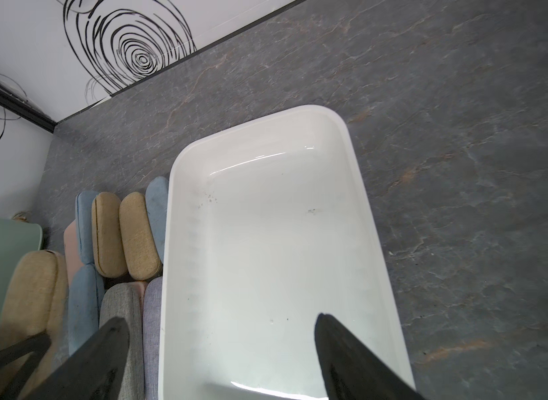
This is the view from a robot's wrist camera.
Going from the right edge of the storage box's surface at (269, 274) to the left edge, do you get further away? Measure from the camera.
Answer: yes
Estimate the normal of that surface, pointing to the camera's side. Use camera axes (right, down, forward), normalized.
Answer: x=-0.21, y=-0.29, z=-0.93
